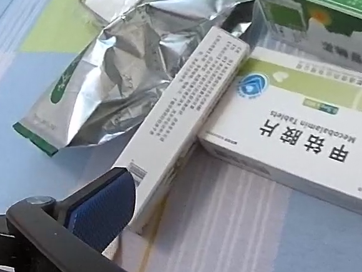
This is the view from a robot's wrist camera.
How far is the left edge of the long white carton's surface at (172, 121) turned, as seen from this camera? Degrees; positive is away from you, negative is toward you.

4

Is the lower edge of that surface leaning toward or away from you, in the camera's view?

Toward

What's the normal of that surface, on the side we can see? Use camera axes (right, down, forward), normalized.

(-0.05, -0.32, -0.94)

